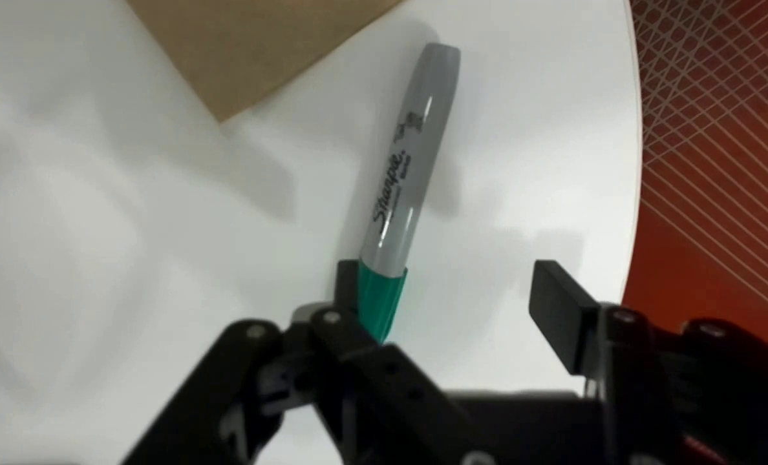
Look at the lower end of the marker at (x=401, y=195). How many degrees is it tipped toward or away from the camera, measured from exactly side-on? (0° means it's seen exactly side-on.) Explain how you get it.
Ends: lower (x=364, y=337); upper (x=442, y=44)
Axis, upper to lower (right, down, forward): x=-0.24, y=0.93, z=0.26
Result: 11° away
